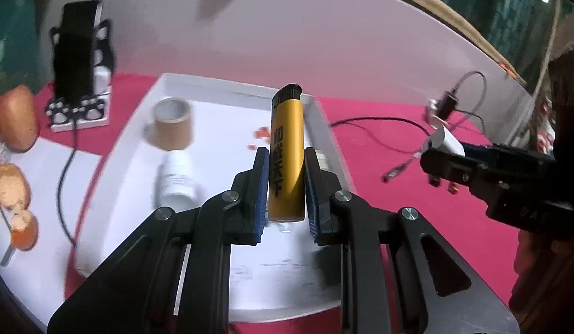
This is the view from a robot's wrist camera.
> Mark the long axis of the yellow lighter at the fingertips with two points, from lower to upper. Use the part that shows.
(287, 222) and (286, 84)
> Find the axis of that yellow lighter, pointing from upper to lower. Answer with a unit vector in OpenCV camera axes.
(0.01, 0.95, -0.31)
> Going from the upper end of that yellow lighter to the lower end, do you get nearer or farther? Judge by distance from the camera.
nearer
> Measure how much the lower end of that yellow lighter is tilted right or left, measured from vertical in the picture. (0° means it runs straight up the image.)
0°
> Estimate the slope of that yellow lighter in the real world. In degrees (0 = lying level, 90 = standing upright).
22°
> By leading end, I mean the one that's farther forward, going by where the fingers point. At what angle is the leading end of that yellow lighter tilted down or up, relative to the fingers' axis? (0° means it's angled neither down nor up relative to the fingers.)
40° up
